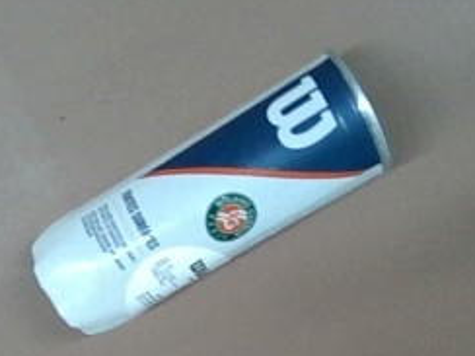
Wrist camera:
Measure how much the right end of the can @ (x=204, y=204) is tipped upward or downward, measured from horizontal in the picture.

32 degrees up.

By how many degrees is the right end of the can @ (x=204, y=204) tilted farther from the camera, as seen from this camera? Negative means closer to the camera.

-3

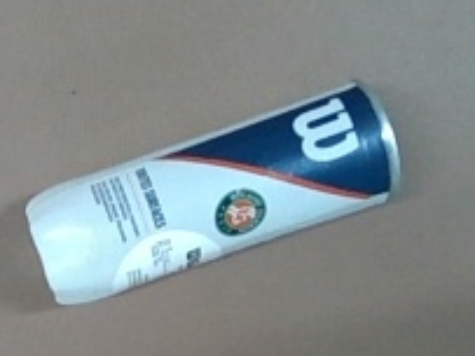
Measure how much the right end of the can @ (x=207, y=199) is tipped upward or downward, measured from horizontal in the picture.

19 degrees up.

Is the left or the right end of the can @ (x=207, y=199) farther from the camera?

Right.

